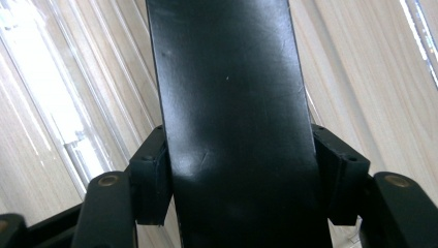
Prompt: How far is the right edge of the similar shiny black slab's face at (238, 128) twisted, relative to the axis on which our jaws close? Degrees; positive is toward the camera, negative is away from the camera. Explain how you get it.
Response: Normal (right, down, forward): [0.02, -0.10, -0.99]
Line between the fingertips: [1.00, 0.01, 0.01]
Result: 0

